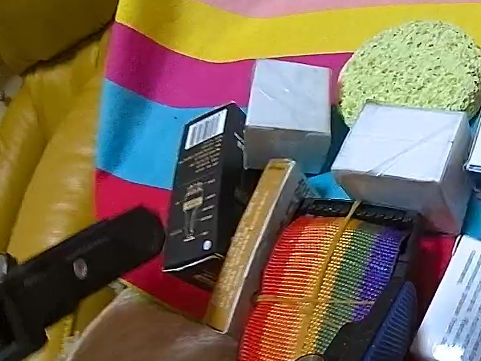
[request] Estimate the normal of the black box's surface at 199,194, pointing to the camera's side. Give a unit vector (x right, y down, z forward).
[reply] (-0.61, -0.46, -0.65)
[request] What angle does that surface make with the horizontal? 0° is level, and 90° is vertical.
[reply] 1°
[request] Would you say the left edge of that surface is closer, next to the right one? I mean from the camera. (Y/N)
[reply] N
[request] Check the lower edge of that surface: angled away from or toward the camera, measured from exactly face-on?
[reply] toward
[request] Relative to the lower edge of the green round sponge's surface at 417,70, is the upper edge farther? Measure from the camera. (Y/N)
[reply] Y
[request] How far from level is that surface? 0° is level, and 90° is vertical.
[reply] 1°
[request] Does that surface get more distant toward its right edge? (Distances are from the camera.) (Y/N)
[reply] N
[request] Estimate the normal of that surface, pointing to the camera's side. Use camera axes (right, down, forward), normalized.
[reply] (-0.60, -0.45, -0.66)
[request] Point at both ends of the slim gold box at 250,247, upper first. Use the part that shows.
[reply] 290,160 and 219,336
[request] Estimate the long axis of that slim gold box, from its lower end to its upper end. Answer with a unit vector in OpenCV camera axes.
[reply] (0.47, -0.82, 0.34)
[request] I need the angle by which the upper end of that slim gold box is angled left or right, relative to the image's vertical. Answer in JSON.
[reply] {"direction": "right", "degrees": 22}
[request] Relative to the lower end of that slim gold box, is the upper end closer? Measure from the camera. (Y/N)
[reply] N
